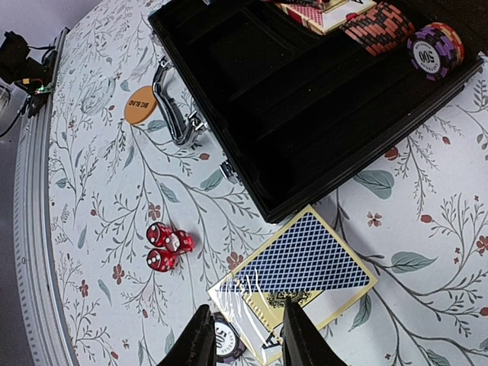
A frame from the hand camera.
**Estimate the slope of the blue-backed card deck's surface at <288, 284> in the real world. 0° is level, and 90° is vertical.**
0 degrees

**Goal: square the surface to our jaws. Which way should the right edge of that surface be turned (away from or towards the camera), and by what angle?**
turn it away from the camera by 19 degrees

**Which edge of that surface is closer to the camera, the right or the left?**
the right edge

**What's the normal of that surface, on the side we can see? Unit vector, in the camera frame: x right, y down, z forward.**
x=-0.35, y=-0.27, z=-0.90

